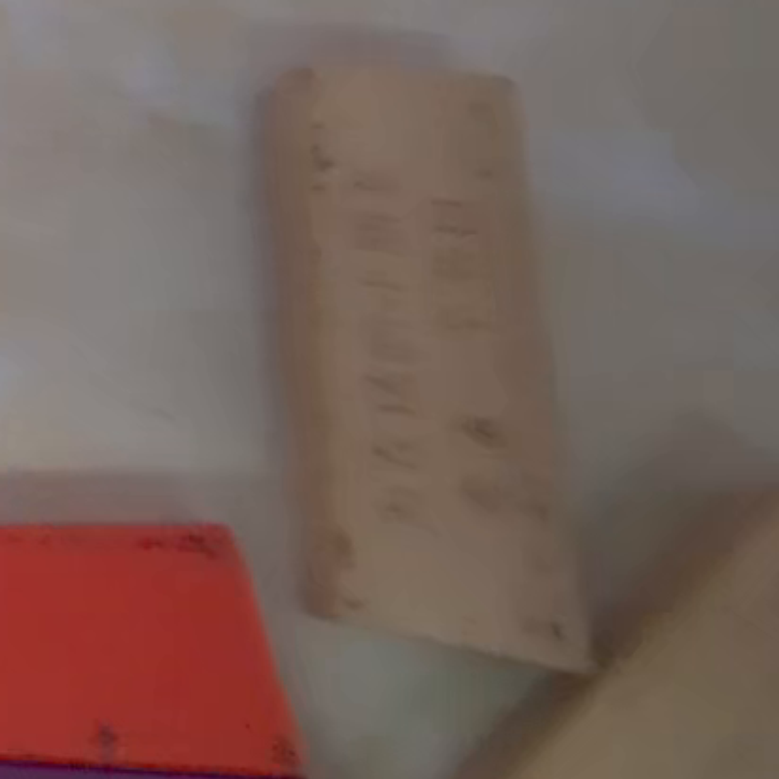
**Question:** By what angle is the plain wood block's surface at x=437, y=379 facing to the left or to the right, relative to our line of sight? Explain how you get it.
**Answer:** Normal (right, down, forward): (0.29, -0.12, -0.95)
Result: to the right by 18 degrees

